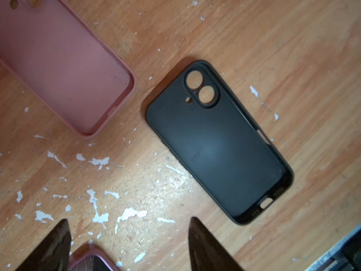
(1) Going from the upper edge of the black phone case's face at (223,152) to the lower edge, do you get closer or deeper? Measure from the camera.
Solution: deeper
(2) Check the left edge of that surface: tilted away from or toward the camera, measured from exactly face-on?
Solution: toward
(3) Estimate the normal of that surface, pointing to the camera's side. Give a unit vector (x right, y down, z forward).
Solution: x=0.33, y=0.13, z=-0.94
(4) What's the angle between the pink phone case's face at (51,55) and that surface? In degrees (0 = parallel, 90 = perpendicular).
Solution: 1 degree
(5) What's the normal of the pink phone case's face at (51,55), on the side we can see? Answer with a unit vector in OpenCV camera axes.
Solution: x=0.32, y=0.13, z=-0.94
